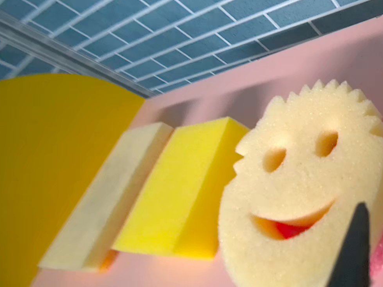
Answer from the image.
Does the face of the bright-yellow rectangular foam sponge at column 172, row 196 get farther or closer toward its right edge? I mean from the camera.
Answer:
closer
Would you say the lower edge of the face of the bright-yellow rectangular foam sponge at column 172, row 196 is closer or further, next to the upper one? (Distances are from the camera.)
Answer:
closer
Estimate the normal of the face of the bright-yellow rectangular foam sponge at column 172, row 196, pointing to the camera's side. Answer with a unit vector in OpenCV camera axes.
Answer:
x=-0.78, y=-0.42, z=-0.46
